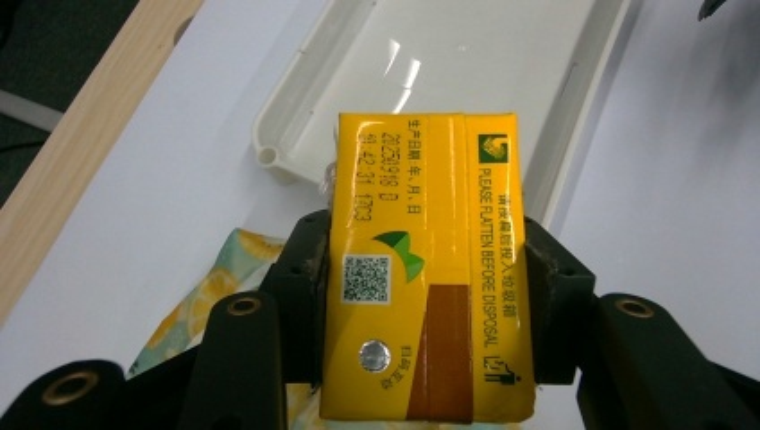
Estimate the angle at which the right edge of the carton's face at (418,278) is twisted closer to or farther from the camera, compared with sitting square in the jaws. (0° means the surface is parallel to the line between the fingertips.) 2 degrees closer
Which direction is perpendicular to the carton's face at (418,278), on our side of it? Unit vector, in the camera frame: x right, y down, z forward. (-0.03, -0.28, -0.96)
